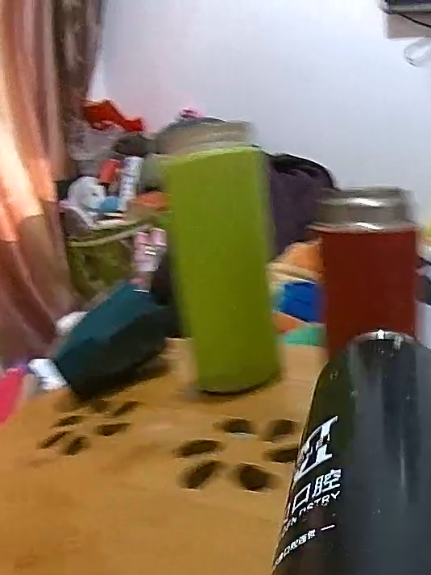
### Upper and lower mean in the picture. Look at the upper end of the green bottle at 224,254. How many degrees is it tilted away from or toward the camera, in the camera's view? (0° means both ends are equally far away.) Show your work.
Ends: upper 213,121; lower 242,391
Axis, lower to upper (right, down, forward): (-0.15, -0.97, -0.18)
Result: 7 deg toward

